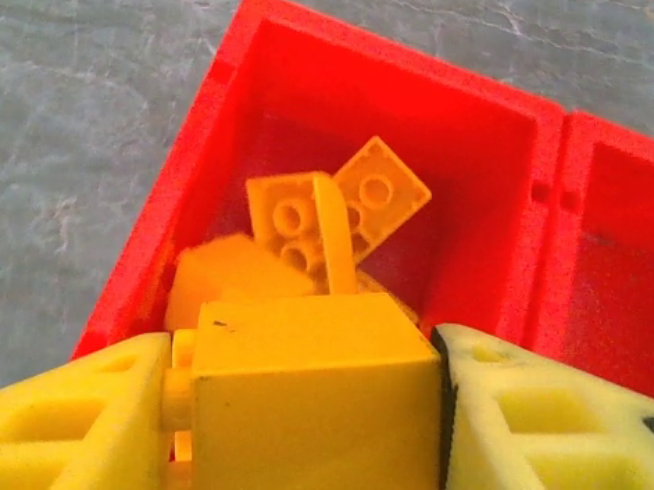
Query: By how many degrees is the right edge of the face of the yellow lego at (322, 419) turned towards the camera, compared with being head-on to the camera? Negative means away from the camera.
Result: -8
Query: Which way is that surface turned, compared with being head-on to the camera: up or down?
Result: down
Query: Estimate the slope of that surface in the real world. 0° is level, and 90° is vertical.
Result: 24 degrees
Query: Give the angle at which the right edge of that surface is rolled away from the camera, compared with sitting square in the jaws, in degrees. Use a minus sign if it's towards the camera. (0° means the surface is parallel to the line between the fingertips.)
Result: 6
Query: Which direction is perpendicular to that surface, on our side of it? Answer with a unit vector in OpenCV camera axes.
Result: (0.13, 0.24, -0.96)
